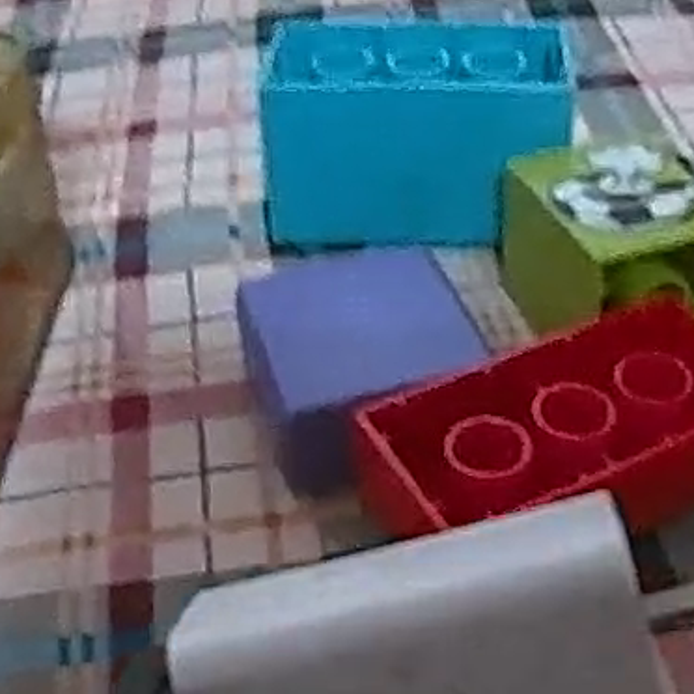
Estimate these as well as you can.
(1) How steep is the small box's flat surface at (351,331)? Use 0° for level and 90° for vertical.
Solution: 0 degrees
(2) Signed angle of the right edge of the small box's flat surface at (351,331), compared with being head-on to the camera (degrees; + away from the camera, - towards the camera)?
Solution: -5
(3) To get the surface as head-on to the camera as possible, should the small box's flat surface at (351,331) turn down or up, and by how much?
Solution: turn it down by 50 degrees
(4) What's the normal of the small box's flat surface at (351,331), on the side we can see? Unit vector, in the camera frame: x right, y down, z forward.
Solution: [-0.06, -0.76, -0.65]
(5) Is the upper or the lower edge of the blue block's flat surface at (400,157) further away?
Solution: the lower edge
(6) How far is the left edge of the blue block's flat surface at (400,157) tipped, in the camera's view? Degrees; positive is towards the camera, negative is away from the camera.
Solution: -1
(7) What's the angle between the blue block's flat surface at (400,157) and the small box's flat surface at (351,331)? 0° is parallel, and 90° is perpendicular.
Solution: 89 degrees
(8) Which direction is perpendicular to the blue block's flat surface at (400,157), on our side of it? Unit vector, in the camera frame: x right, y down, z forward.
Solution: [-0.04, 0.63, -0.77]
